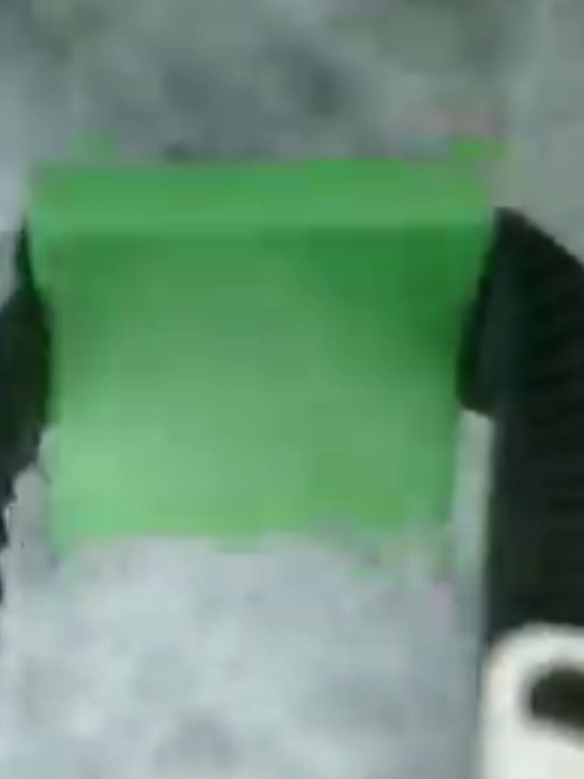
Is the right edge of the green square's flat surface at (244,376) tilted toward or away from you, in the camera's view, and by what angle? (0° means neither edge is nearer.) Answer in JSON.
{"direction": "away", "degrees": 2}
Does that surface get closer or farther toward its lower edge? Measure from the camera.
Farther
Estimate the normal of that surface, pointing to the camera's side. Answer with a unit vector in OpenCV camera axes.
x=0.06, y=0.69, z=-0.72
